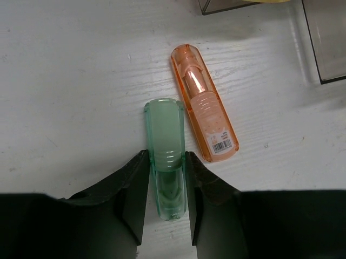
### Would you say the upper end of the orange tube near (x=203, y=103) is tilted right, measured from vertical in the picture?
No.

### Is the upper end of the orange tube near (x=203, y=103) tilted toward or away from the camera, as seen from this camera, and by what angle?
4° away.

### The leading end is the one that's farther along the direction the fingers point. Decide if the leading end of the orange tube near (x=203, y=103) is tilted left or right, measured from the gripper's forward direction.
Left.

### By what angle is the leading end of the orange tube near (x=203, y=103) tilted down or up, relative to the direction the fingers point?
40° up.

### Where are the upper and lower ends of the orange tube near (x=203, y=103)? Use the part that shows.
(x=180, y=45) and (x=224, y=159)

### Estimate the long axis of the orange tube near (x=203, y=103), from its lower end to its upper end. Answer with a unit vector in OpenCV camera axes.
(-0.36, -0.93, 0.01)

